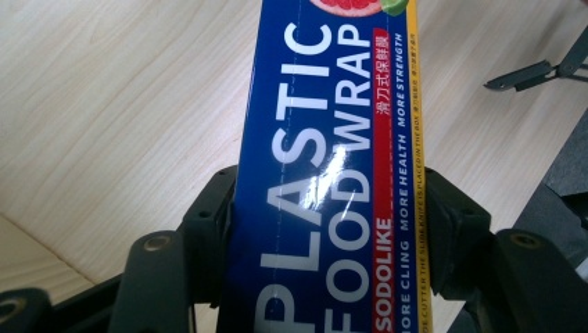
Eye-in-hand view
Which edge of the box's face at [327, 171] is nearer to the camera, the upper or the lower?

lower

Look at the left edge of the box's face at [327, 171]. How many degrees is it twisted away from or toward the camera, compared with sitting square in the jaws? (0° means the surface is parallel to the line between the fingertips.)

1 deg toward

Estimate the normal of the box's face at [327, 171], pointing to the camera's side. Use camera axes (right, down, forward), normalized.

x=0.02, y=-0.29, z=-0.96

